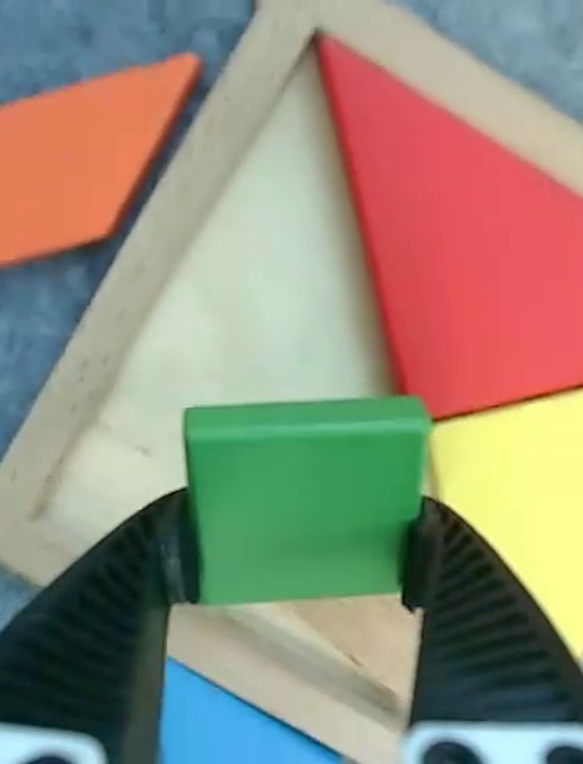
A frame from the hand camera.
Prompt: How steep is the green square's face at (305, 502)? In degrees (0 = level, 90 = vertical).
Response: 20°

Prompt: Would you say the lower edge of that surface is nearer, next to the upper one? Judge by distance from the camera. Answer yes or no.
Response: no

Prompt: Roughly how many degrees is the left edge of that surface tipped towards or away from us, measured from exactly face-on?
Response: towards by 2°

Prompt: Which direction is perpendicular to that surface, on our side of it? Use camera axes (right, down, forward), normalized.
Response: (0.01, 0.45, -0.89)

